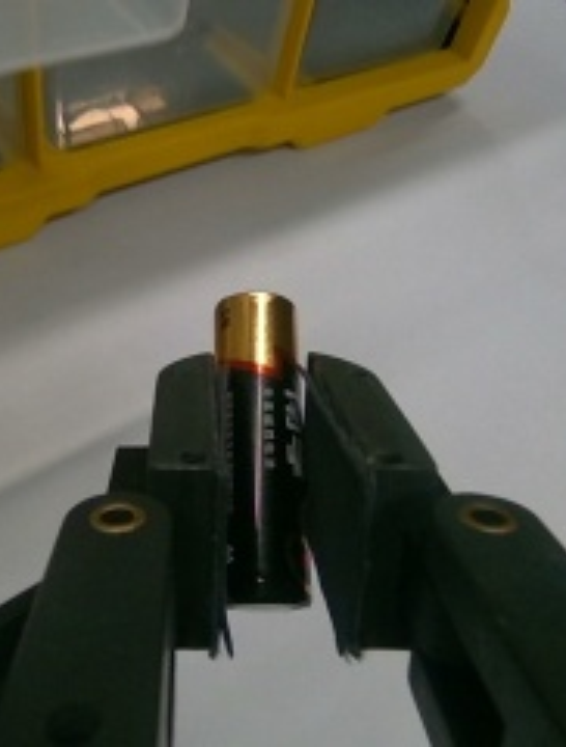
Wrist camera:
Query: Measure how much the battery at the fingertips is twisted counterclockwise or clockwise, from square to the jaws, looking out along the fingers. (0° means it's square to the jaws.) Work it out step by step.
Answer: Ends: upper (257, 293); lower (267, 605)
Axis, lower to upper (right, down, forward): (-0.04, -0.98, 0.20)
Fingers: (-0.13, -0.30, 0.94)
Result: Counterclockwise by 1 degree.
